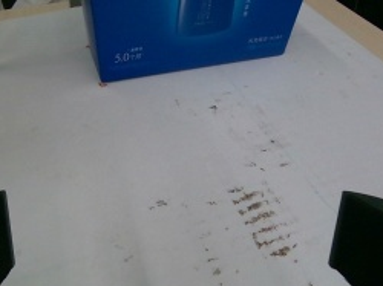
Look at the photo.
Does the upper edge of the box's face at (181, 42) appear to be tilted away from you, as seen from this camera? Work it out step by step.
Normal (right, down, forward): [0.33, 0.67, -0.66]
Result: no
